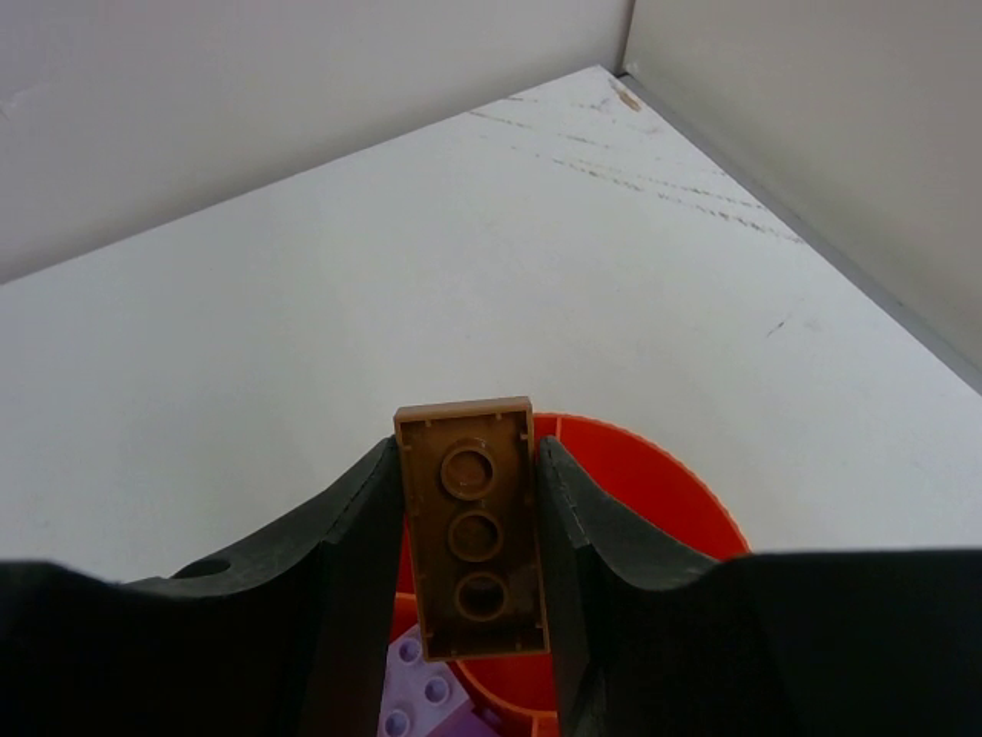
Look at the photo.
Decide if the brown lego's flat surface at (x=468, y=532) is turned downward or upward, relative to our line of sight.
downward
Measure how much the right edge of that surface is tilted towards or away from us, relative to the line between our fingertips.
away from us by 3 degrees
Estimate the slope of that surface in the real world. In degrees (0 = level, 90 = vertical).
40 degrees
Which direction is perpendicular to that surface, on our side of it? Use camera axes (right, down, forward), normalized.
[0.04, 0.12, -0.99]
